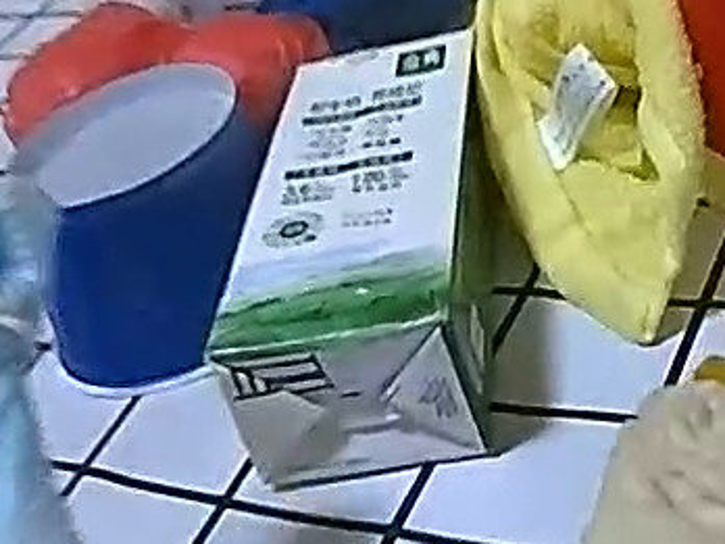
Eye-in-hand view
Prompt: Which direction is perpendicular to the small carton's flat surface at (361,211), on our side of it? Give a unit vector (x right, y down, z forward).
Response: x=-0.27, y=-0.79, z=-0.54

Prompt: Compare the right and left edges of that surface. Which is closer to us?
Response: right

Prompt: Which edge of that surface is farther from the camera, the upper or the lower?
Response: upper

